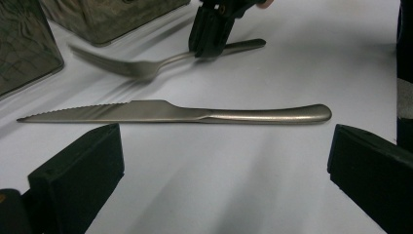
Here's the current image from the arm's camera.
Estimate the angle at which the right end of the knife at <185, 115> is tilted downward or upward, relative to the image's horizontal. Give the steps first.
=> Ends: right <330, 117>; left <17, 112>
Result: Downward by 1°
